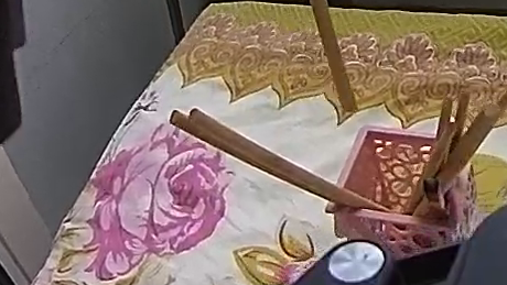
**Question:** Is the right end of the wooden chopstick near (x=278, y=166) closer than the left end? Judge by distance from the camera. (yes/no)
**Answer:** No

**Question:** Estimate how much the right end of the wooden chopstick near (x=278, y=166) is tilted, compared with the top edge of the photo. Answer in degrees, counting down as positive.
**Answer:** 26

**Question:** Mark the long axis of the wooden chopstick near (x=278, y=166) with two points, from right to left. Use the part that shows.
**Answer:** (x=386, y=214) and (x=173, y=110)

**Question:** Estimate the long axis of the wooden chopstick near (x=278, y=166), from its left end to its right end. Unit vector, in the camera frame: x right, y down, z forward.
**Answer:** [0.78, 0.35, 0.52]

